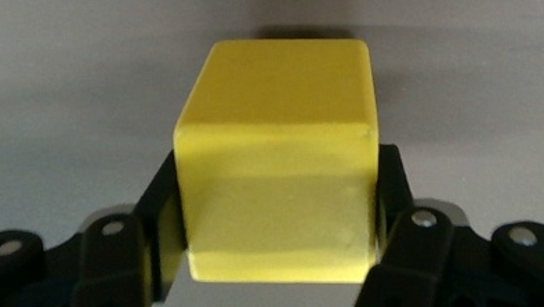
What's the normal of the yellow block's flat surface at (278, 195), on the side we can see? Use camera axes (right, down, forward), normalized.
(-0.11, 0.55, -0.83)
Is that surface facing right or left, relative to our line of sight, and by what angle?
Left by 7°
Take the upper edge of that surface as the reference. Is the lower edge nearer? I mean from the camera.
No
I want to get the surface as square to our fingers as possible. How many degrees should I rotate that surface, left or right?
Turn it right by 3°
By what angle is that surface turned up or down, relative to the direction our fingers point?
Down by 8°
